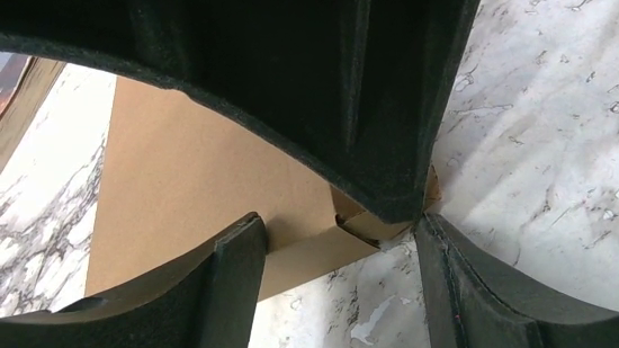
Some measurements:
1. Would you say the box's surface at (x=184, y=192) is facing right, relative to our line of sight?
nope
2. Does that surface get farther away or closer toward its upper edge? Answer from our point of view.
farther away
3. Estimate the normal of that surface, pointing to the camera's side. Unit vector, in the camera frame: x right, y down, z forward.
(-0.58, -0.40, -0.71)
